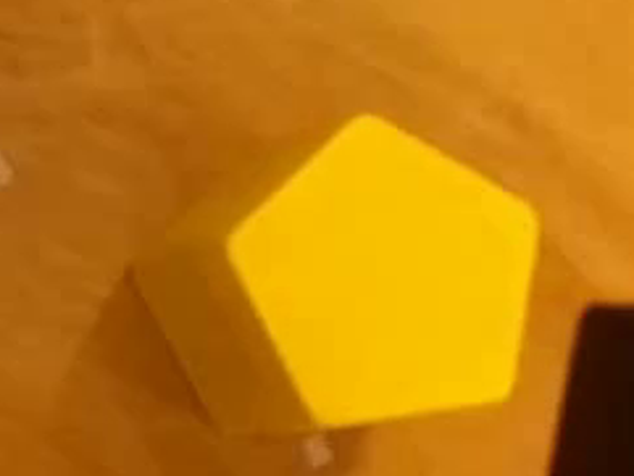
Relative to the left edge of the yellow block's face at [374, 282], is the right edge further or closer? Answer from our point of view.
Further.
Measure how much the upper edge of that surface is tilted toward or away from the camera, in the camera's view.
Away from the camera by 6 degrees.
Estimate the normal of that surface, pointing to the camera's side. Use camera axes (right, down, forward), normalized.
[0.33, -0.12, -0.94]
